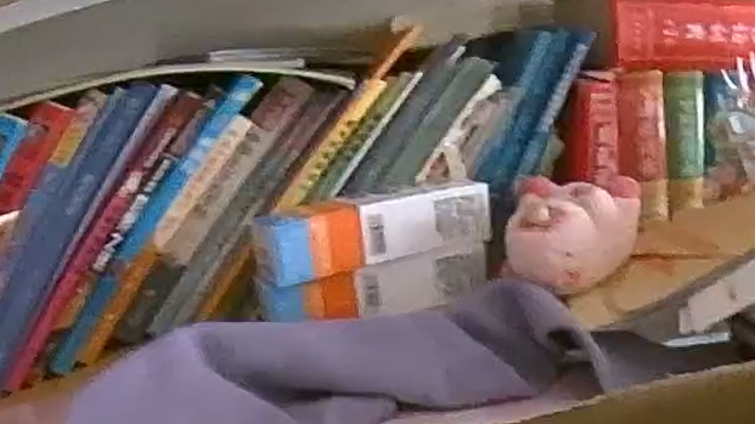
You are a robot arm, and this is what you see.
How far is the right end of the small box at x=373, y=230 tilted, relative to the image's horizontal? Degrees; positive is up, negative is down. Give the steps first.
Ends: right x=491, y=207; left x=257, y=260
Result: 13

